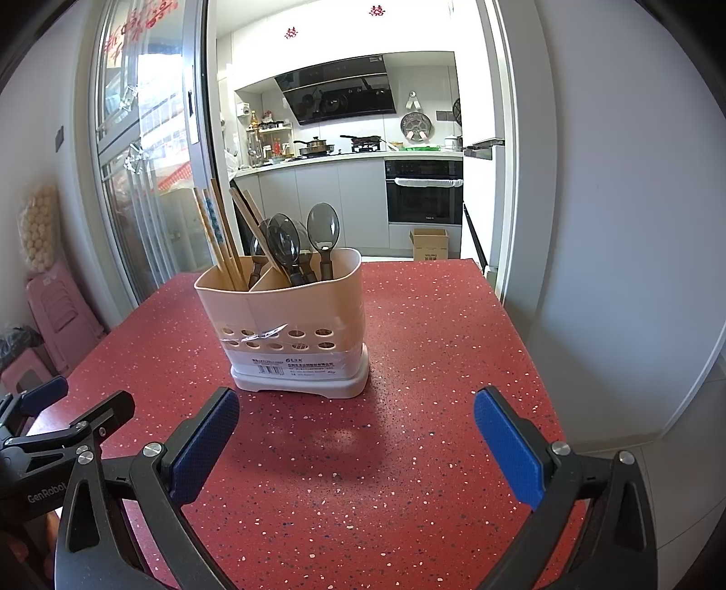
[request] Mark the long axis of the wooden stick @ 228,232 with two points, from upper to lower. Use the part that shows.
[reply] 214,177 and 245,285
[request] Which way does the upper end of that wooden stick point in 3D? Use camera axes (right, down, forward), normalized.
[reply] (-0.36, -0.93, -0.01)
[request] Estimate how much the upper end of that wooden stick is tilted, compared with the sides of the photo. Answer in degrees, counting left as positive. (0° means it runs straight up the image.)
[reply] 16
